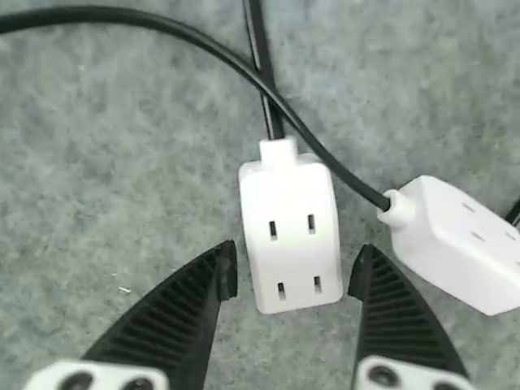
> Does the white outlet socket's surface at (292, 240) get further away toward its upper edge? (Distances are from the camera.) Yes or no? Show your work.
Normal (right, down, forward): x=0.03, y=0.30, z=-0.95
Result: No.
